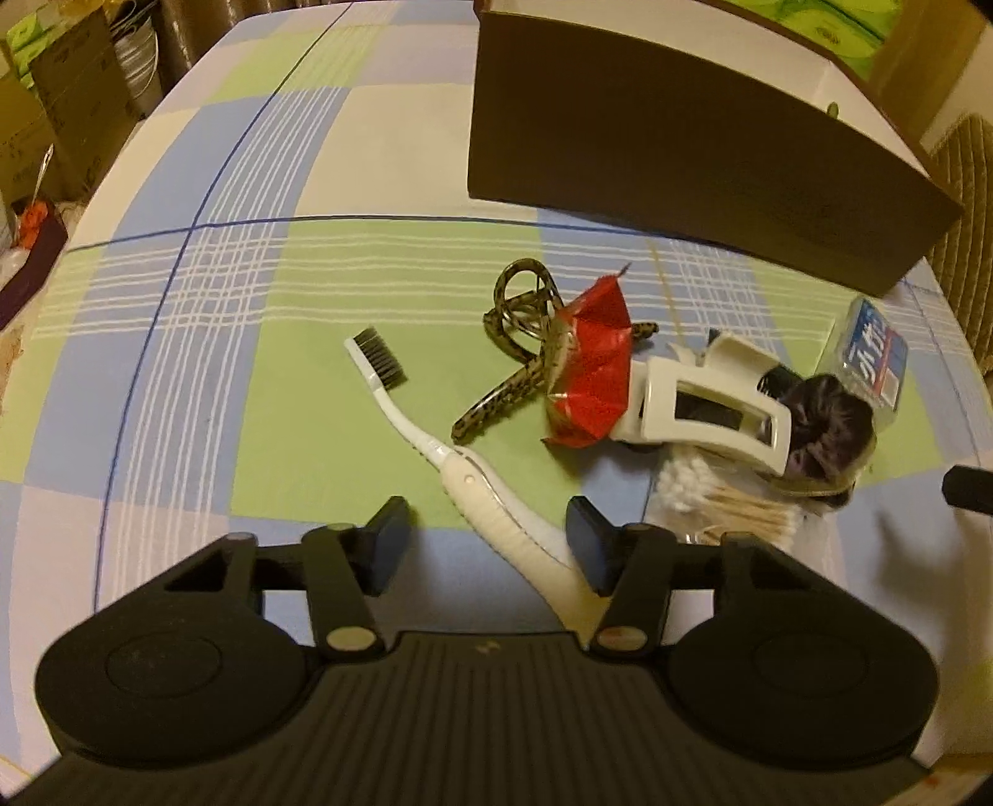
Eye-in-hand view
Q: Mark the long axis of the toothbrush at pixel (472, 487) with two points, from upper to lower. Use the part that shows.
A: (343, 341) and (606, 625)
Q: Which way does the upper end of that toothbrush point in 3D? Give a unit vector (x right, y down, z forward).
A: (-0.67, -0.66, 0.34)
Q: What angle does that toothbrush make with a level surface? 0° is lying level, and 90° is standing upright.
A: 6 deg
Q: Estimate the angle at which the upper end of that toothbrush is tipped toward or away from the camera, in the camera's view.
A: 17 deg away from the camera
